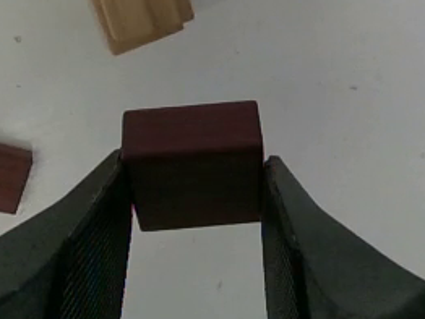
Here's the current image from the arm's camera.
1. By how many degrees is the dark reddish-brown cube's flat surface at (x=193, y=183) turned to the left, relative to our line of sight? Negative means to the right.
-4
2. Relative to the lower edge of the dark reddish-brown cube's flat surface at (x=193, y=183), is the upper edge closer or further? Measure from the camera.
closer
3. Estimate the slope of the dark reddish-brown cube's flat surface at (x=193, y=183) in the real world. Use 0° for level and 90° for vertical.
33 deg
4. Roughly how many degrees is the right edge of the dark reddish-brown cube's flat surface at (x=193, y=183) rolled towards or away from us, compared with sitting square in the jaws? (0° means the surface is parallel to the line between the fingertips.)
5 deg away
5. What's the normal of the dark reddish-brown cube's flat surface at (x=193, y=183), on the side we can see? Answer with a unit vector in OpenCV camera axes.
x=0.06, y=0.78, z=-0.63
